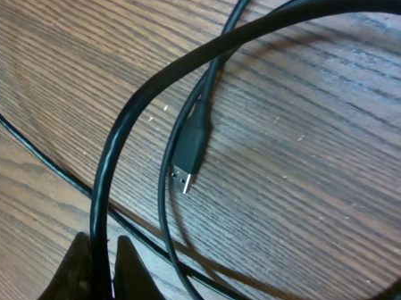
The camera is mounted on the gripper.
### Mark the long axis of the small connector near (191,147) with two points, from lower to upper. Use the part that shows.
(177,191) and (205,101)

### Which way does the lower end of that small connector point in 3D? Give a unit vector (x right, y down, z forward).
(-0.29, 0.92, 0.27)

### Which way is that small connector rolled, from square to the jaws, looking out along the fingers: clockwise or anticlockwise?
Clockwise.

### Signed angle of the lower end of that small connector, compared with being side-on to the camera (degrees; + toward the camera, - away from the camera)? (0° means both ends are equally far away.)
-16

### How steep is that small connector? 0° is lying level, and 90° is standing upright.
1°.

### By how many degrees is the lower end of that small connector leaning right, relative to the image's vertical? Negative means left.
-18

